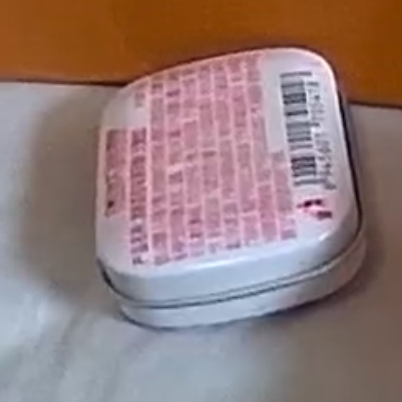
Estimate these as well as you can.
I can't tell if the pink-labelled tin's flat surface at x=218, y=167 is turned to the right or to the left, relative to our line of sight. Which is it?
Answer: left
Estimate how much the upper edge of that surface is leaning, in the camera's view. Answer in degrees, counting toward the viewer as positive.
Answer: -47
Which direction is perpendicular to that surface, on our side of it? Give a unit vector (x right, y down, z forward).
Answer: x=-0.23, y=-0.69, z=-0.68
